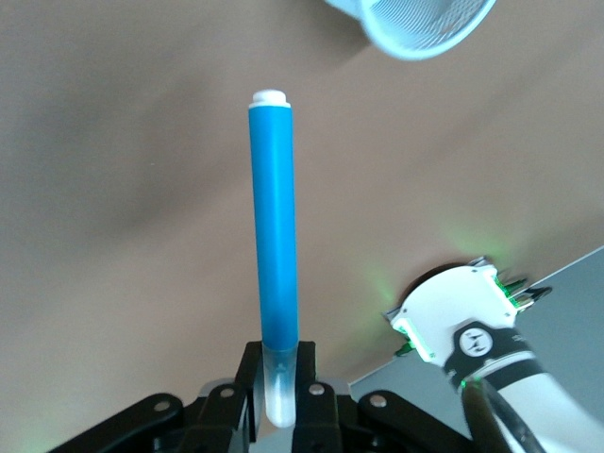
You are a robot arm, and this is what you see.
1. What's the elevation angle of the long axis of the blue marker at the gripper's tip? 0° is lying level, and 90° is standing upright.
27°.
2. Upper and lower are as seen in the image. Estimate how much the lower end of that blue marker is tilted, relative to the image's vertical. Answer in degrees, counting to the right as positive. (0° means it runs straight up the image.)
3
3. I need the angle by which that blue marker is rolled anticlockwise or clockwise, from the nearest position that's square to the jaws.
Anticlockwise by 1°.
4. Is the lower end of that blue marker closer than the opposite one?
No.
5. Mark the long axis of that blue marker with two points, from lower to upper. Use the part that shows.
column 284, row 427 and column 269, row 90
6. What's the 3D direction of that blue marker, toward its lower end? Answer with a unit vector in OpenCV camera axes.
[0.02, 0.97, 0.26]
